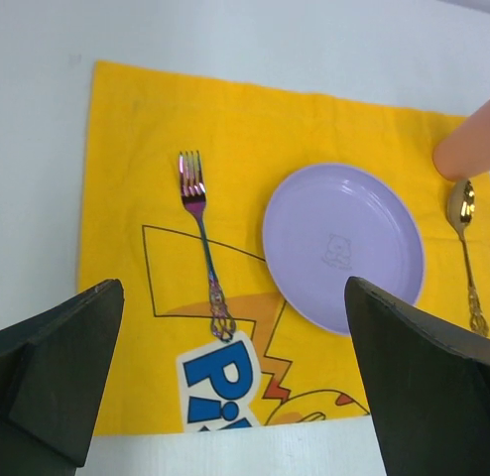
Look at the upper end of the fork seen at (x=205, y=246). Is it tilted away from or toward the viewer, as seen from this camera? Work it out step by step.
Ends: upper (x=184, y=151); lower (x=227, y=342)
Axis, lower to upper (right, down, forward): x=-0.23, y=-0.95, z=0.21
Result: away

